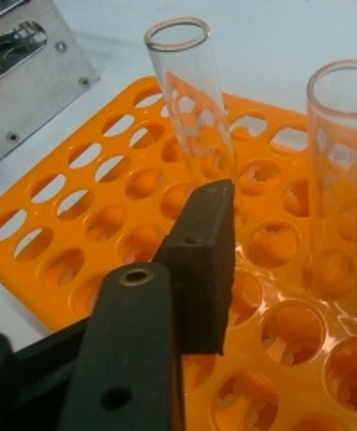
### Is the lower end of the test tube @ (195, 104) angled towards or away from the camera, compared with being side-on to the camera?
Away

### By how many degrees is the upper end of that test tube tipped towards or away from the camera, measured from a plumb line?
Towards by 2°

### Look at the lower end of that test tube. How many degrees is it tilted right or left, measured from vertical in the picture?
Right by 16°

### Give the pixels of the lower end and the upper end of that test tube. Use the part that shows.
(218, 180) and (170, 19)

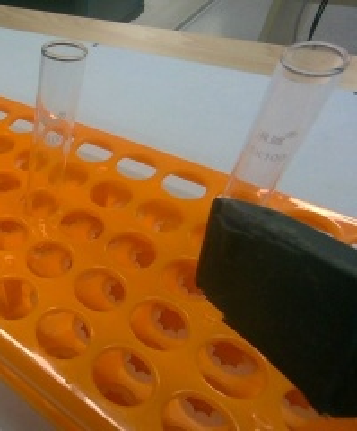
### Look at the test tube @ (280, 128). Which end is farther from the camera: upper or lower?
Lower

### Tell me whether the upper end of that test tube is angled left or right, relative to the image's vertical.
Right

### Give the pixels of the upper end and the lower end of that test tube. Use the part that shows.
(326, 42) and (242, 200)

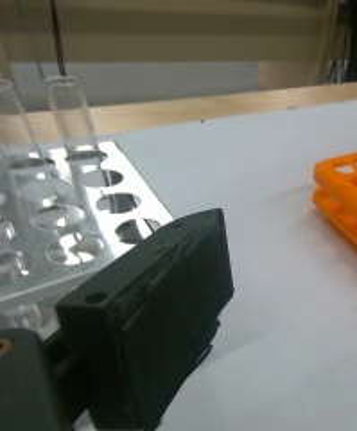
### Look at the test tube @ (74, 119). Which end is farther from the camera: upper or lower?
Lower

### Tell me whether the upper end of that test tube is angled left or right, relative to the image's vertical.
Left

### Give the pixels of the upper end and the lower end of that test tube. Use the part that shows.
(61, 76) and (85, 160)

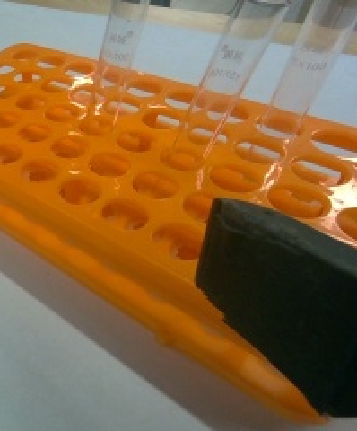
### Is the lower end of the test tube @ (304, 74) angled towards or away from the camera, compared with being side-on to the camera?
Away

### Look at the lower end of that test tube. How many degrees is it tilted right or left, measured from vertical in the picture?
Left by 24°

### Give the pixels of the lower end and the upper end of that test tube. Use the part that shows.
(277, 138) and (337, 0)

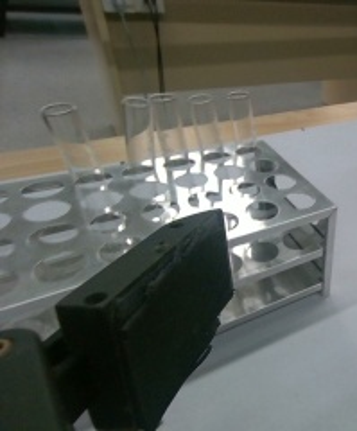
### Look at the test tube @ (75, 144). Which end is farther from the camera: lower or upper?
Lower

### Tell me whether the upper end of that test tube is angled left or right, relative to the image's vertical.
Left

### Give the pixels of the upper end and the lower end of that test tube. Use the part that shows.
(58, 102) and (90, 184)

